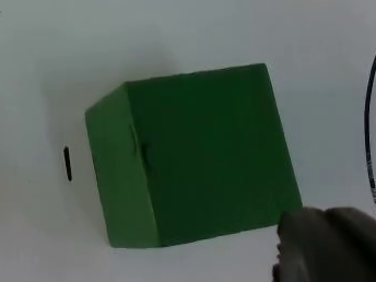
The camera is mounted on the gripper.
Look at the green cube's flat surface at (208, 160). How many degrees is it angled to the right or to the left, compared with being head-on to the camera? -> To the right by 23 degrees
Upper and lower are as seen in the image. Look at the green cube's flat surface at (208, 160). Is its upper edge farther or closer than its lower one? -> Farther
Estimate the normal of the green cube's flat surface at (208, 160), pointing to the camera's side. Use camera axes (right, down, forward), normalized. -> [0.36, -0.19, -0.91]
